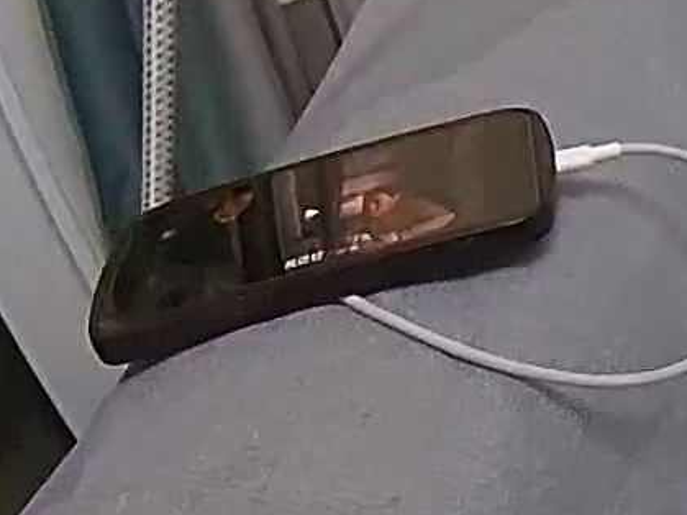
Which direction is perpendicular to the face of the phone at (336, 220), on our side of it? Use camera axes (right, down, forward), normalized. [-0.29, -0.79, -0.53]
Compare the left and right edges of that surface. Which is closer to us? The right edge
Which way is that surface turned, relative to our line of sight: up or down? Up
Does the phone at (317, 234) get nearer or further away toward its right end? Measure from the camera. Nearer
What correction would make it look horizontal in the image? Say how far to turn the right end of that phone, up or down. Turn it 17 degrees down
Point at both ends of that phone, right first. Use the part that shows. (559, 167) and (85, 316)
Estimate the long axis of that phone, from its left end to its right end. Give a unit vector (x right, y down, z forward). [0.96, -0.24, -0.17]
